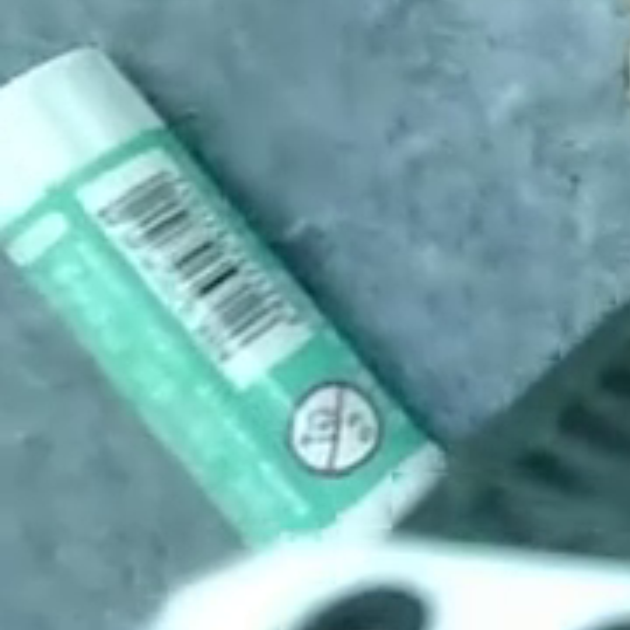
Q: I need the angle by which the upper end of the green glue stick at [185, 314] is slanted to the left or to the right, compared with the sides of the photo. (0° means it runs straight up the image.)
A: 37° left
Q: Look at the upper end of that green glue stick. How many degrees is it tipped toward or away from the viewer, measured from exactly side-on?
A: 6° away
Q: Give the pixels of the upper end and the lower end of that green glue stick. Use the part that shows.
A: [11, 80] and [358, 540]
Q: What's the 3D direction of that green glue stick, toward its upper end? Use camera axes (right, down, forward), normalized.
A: x=-0.59, y=-0.80, z=0.07
